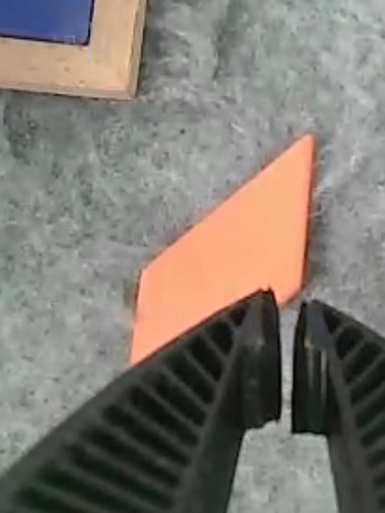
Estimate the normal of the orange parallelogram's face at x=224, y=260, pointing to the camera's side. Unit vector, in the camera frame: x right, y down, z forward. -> [-0.14, -0.10, -0.99]
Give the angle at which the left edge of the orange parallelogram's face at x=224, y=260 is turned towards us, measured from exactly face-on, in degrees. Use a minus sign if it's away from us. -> -6
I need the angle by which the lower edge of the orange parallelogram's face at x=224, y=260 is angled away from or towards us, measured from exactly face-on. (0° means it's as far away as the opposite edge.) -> 6 degrees towards
